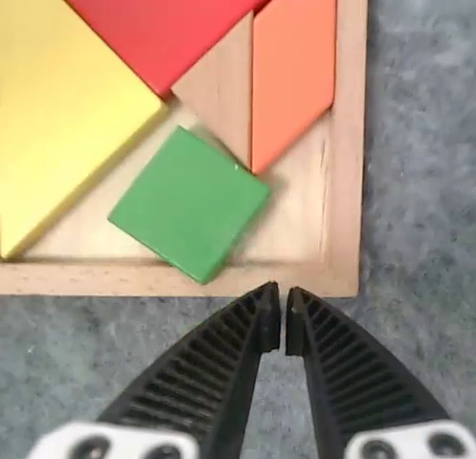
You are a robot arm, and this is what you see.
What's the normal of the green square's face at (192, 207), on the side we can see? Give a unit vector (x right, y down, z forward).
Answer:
(-0.12, 0.01, -0.99)
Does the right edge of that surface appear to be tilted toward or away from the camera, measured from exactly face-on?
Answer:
Toward
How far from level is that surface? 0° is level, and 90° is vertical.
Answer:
5°
